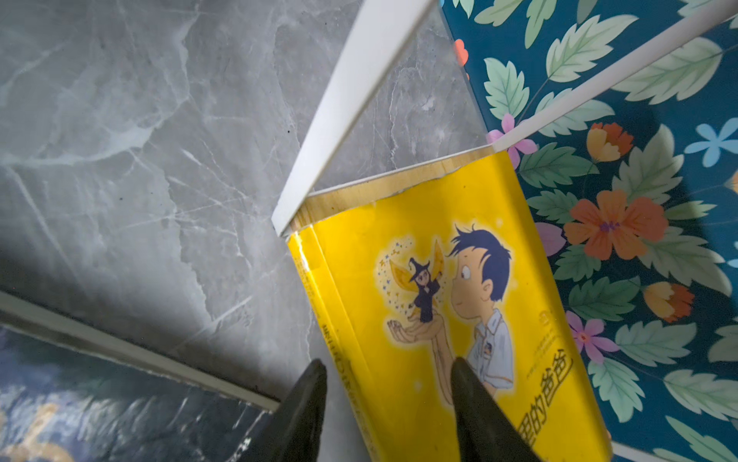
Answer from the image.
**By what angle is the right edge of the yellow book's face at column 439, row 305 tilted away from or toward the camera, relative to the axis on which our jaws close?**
away by 27 degrees

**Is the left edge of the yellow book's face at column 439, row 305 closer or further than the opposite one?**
closer

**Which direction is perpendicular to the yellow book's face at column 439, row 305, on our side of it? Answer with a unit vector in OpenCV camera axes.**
x=0.40, y=-0.14, z=-0.90

